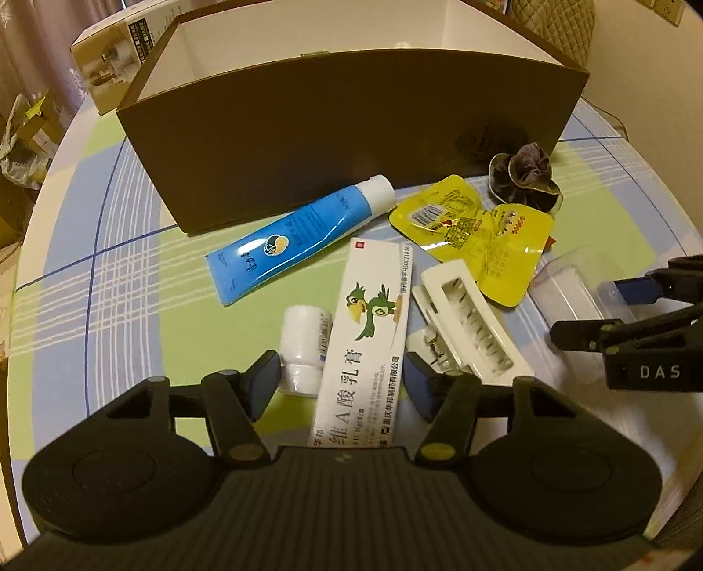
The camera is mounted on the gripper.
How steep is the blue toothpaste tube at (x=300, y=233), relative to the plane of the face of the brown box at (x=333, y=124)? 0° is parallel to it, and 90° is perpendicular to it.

11 degrees

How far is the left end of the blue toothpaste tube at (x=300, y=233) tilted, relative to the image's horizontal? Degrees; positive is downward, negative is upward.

29

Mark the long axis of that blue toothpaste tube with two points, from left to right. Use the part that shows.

(x=210, y=284) and (x=391, y=185)

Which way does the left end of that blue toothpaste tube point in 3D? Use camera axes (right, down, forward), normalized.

(-0.88, 0.48, -0.03)

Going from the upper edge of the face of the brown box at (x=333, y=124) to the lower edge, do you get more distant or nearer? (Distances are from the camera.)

More distant

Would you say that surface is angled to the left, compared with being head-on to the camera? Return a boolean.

False

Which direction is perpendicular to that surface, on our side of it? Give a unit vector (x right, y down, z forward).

(0.27, 0.86, -0.44)

